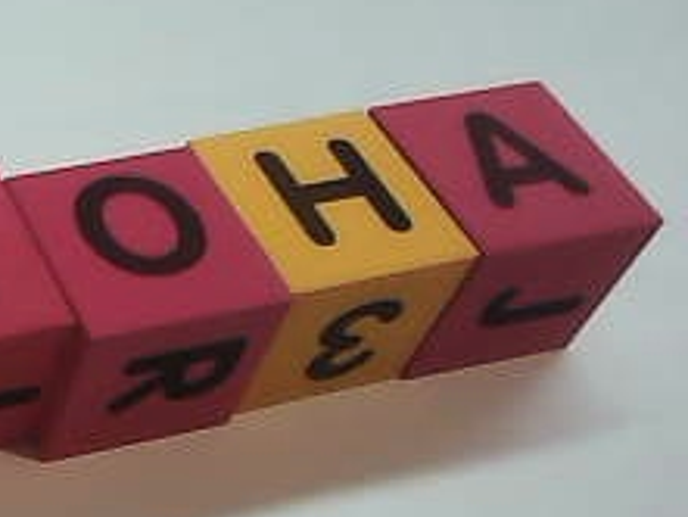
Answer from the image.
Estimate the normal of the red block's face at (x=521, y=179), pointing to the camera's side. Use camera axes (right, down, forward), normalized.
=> (0.35, -0.65, -0.67)
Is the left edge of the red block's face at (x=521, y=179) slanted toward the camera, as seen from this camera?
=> yes
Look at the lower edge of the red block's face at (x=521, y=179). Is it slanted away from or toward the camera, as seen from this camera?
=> toward
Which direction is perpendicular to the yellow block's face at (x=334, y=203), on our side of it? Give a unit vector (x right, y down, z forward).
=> (0.35, -0.65, -0.68)
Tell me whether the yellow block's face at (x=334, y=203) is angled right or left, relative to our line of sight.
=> right
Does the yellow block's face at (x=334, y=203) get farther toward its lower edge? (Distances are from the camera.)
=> no
